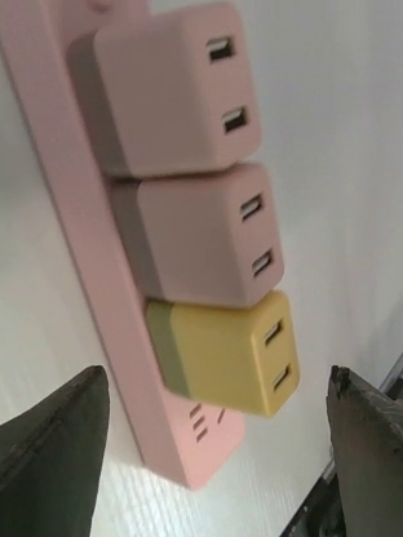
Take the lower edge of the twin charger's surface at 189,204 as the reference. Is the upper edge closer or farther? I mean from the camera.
closer
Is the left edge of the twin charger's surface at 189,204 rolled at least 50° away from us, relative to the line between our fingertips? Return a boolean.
false
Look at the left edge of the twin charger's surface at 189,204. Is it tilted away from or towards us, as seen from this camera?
away
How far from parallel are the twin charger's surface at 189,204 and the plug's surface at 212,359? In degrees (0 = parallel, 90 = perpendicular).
1°
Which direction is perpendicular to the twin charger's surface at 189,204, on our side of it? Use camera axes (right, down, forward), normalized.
x=-0.51, y=0.42, z=-0.75
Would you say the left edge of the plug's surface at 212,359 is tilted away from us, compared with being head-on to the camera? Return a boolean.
true
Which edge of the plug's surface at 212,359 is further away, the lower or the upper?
lower
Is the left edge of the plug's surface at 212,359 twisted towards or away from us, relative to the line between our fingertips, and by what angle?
away by 31°
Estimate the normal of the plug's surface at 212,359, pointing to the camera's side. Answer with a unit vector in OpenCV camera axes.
x=-0.54, y=0.41, z=-0.74
